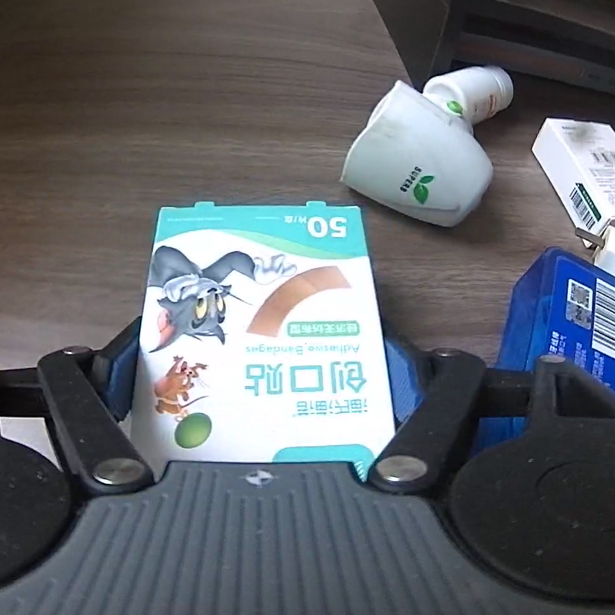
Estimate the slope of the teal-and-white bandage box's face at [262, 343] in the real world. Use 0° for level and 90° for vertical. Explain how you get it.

Normal (right, down, forward): (0.08, -0.48, -0.87)
Up: (0.15, -0.50, -0.86)
Result: 4°.

